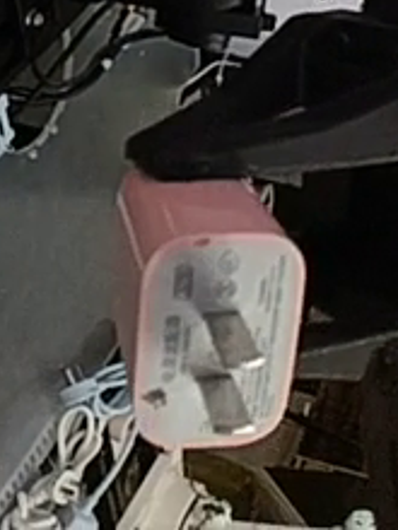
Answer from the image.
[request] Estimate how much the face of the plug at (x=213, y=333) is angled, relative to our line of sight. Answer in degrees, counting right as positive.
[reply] 12
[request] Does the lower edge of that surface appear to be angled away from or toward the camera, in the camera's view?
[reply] Away from the camera
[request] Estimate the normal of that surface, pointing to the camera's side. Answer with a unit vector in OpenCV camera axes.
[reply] x=0.16, y=0.39, z=-0.91
